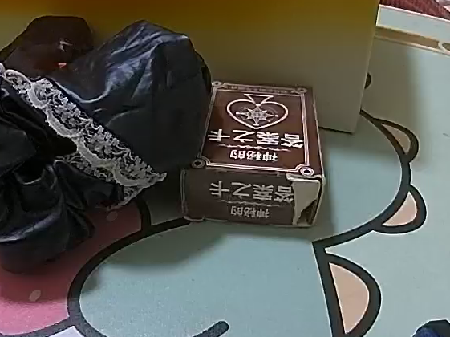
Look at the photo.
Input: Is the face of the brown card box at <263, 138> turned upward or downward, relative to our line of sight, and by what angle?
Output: 55° up
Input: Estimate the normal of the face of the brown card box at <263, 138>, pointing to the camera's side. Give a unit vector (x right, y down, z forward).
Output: x=0.04, y=-0.78, z=-0.63
